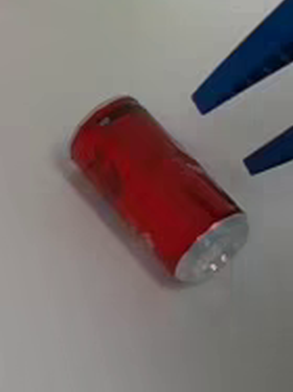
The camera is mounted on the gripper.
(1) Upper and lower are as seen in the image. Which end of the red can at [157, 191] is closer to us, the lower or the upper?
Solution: lower
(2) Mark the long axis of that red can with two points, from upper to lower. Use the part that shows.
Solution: [85, 119] and [227, 262]
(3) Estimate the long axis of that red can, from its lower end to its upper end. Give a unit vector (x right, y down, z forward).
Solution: [-0.64, -0.64, 0.42]
